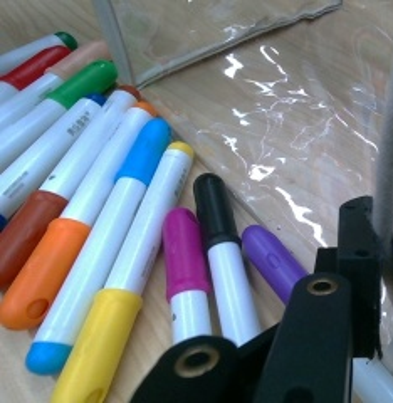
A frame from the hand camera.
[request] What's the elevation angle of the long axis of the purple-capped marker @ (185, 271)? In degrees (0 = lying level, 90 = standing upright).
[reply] 0 deg
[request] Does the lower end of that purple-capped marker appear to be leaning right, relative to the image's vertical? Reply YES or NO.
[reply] YES
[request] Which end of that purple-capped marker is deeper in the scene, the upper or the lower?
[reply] upper
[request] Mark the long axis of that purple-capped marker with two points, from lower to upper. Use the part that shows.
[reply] (195, 338) and (176, 207)
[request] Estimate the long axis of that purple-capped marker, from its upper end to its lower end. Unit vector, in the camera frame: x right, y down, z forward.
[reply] (0.13, 0.77, -0.63)
